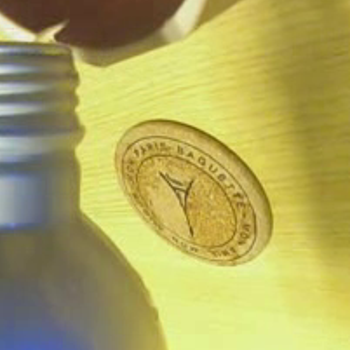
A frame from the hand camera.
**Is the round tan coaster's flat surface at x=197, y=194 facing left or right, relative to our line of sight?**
left

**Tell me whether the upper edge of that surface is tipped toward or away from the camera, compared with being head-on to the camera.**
toward

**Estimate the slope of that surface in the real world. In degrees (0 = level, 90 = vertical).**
2 degrees

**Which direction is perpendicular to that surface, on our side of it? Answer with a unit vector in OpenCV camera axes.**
(-0.52, 0.54, -0.66)

